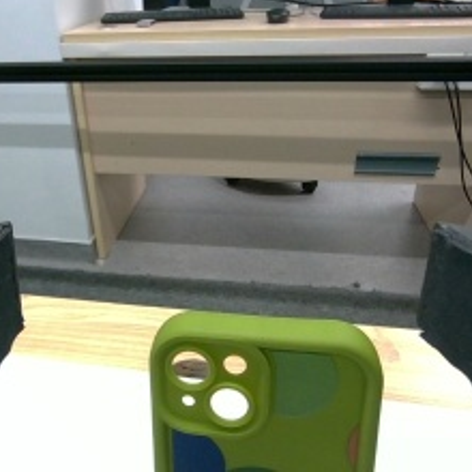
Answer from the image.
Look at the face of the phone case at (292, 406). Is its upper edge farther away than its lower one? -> No
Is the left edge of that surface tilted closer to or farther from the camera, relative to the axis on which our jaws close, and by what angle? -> Farther by 10°
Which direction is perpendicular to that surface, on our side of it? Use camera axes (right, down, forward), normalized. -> (-0.05, 0.31, -0.95)
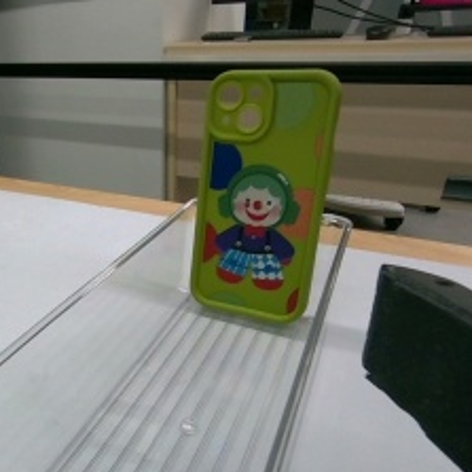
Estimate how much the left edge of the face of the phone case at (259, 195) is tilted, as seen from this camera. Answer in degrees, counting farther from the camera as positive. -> 13
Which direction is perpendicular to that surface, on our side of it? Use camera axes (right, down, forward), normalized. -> (-0.26, 0.19, -0.95)
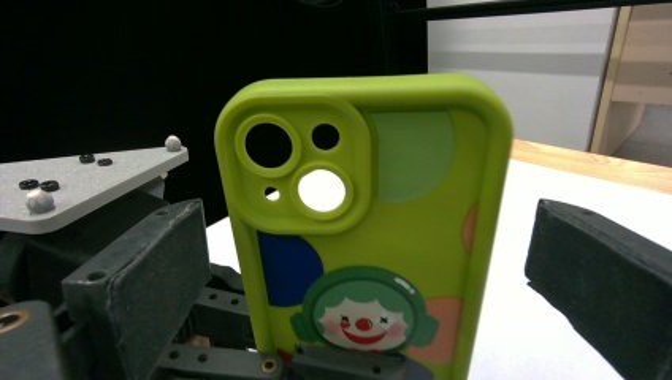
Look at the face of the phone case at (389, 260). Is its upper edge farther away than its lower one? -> No
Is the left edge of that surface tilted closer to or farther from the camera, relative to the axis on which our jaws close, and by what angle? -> Farther by 7°
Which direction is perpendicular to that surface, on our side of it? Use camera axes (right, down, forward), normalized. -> (-0.12, 0.42, -0.90)
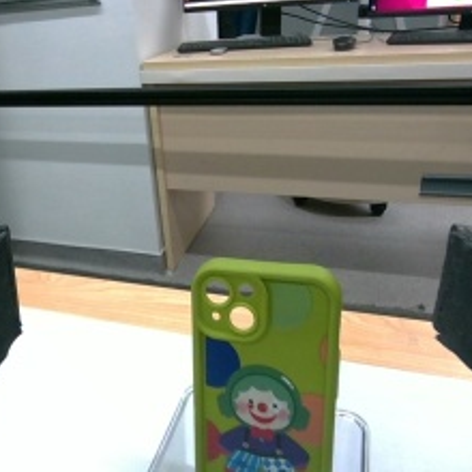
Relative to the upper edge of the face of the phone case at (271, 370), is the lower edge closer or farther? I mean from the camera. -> Farther
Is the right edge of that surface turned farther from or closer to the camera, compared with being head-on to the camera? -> Closer
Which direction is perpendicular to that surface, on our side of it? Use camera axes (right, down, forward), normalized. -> (-0.23, 0.27, -0.93)
